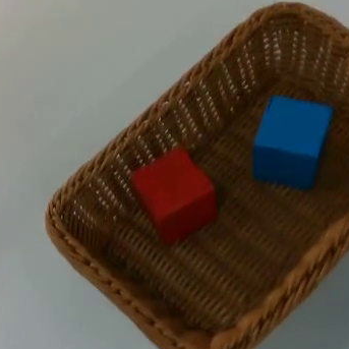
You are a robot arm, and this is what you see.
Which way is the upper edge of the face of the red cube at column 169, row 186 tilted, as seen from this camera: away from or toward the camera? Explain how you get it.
Normal (right, down, forward): (-0.11, -0.52, -0.85)
Result: Away from the camera.
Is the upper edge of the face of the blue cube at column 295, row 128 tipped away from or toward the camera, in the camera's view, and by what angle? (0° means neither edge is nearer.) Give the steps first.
Normal (right, down, forward): (-0.11, -0.53, -0.84)
Result: 36° away from the camera.
